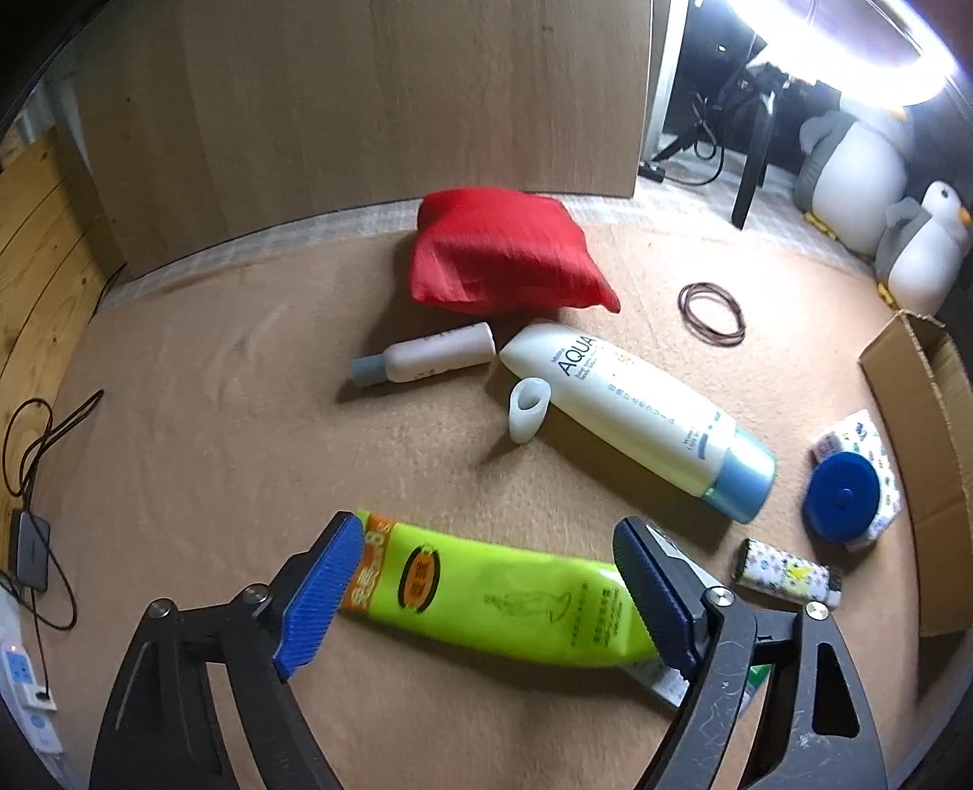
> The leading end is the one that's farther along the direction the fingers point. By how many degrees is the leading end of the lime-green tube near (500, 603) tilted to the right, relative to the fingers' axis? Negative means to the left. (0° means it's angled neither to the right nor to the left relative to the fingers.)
-72
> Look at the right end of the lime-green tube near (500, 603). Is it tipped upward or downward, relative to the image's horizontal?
Down.
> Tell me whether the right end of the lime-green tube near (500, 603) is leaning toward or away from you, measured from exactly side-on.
Toward.
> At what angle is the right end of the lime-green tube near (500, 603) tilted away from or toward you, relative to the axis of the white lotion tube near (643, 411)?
8 degrees toward.
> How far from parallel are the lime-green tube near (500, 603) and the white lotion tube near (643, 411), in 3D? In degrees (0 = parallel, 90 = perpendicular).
27 degrees.
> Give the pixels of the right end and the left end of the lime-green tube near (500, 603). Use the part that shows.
(662, 629) and (343, 554)
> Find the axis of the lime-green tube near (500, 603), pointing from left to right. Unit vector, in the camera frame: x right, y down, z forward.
(0.95, 0.12, -0.28)
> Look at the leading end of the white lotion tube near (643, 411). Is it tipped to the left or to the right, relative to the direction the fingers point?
Left.
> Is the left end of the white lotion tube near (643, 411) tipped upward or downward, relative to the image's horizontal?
Up.
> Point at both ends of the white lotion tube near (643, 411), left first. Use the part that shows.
(513, 328) and (764, 501)
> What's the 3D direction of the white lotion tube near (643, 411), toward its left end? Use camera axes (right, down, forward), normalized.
(-0.76, -0.54, 0.38)
